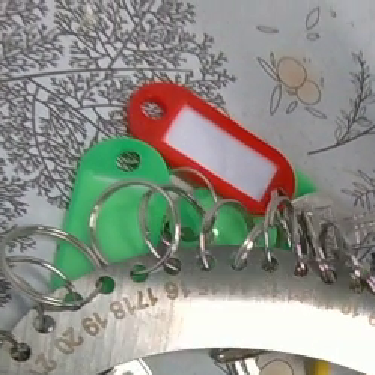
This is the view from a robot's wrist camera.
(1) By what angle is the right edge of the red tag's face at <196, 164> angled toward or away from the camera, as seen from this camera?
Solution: away from the camera by 15°
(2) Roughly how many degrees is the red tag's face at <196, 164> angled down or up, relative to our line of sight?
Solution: up by 27°
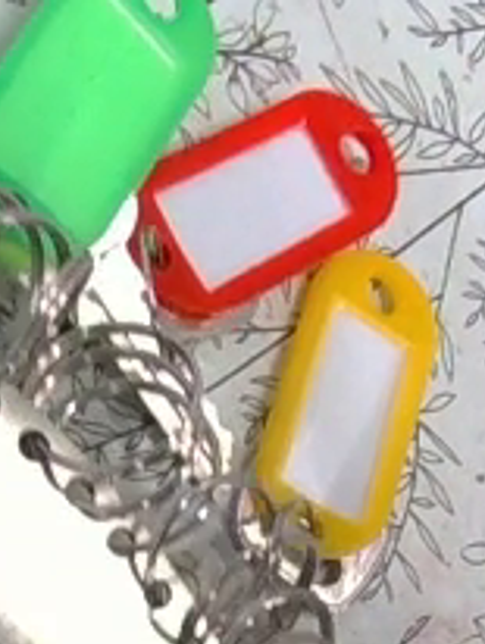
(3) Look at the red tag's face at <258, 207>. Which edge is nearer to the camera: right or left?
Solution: the left edge
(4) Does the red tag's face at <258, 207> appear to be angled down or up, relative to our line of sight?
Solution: up
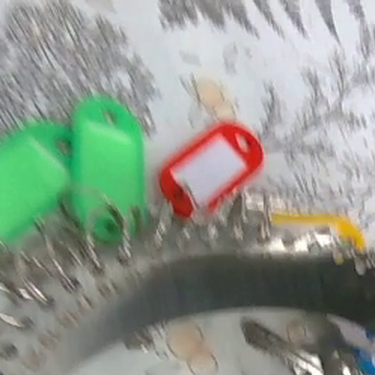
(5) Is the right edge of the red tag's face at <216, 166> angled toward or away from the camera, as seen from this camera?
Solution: away from the camera
